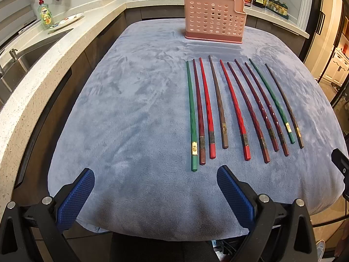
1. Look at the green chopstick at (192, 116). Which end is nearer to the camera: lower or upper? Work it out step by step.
Ends: upper (187, 60); lower (194, 171)
Axis, lower to upper (right, down, forward): (0.02, -0.85, 0.53)
Result: Lower
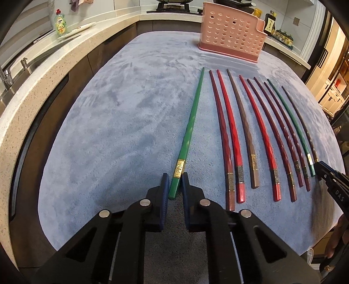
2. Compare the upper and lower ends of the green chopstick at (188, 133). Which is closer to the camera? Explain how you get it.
Ends: lower (171, 199); upper (203, 67)
Axis, upper to lower (right, down, forward): (-0.25, 0.82, -0.51)
Result: Lower
